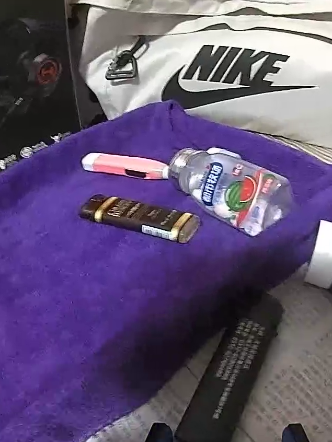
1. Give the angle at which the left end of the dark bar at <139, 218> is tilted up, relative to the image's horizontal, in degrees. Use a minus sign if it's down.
13
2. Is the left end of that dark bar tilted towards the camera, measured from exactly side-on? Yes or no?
no
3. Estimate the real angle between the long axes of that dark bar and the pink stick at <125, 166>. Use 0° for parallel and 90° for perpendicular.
3°
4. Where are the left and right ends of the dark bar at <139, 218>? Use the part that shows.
<81, 205> and <198, 233>
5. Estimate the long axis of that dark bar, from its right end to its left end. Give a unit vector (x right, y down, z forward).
(-0.87, -0.24, 0.43)
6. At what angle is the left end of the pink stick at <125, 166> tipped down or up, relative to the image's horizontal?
up by 8°
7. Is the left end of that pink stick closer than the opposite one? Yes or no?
no
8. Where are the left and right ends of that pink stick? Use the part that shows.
<81, 160> and <169, 173>
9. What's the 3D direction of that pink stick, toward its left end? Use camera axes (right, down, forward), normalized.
(-0.89, -0.25, 0.38)
